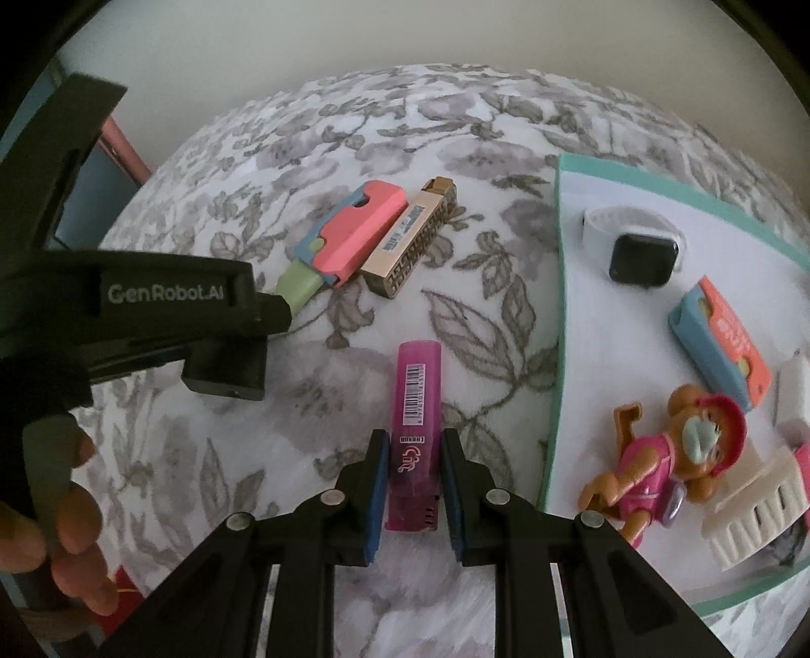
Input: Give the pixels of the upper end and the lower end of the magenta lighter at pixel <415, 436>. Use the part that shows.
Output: <419, 340> and <411, 531>
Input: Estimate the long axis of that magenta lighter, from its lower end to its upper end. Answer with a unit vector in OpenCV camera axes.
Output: [0.05, -0.83, 0.56]
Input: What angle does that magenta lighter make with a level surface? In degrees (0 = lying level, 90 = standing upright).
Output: 7°
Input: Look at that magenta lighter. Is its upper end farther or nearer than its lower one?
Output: farther
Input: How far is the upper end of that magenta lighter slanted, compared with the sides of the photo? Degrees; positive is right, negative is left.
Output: 2
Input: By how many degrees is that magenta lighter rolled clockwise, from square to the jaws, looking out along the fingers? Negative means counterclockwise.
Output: 3
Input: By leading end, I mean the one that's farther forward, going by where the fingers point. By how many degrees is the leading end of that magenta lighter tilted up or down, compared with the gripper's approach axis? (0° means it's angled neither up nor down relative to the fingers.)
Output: 46° up
